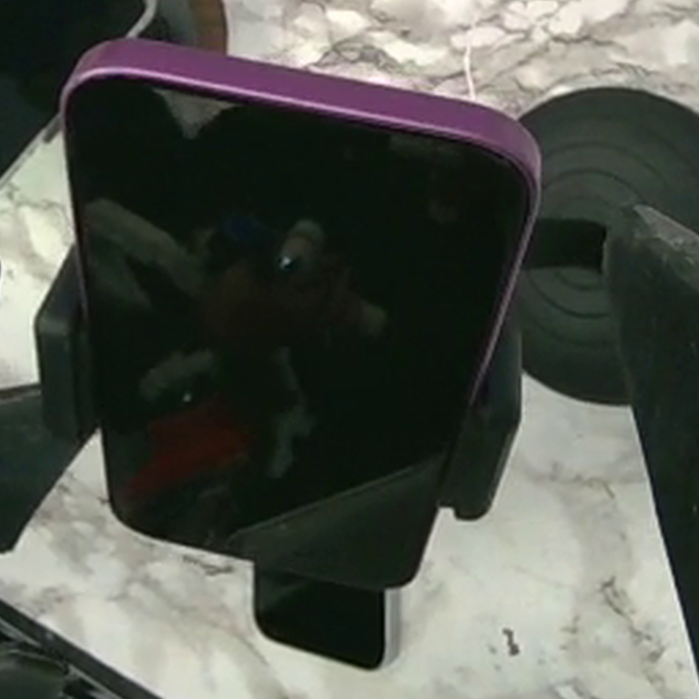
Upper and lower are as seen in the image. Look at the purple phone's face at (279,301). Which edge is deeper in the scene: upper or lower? lower
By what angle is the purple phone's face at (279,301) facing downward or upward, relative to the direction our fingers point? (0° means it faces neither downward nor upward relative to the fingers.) 12 degrees up
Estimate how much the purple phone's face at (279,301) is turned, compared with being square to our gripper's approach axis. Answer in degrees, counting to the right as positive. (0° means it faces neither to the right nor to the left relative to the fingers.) -10
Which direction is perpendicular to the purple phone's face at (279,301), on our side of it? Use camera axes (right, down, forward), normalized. [-0.16, 0.78, -0.61]
